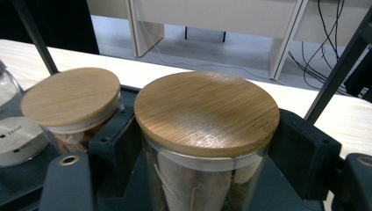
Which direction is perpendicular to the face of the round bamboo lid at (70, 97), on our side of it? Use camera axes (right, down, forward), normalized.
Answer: [0.02, -0.74, -0.67]
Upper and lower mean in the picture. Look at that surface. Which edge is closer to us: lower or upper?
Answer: Lower.
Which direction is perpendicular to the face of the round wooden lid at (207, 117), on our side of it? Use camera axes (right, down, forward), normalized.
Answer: [0.02, -0.79, -0.61]
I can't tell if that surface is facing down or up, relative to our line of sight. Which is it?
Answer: Up.
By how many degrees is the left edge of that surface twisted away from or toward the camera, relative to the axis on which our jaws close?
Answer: 1 deg toward.
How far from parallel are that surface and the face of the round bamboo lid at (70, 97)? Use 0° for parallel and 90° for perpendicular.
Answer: 4 deg.
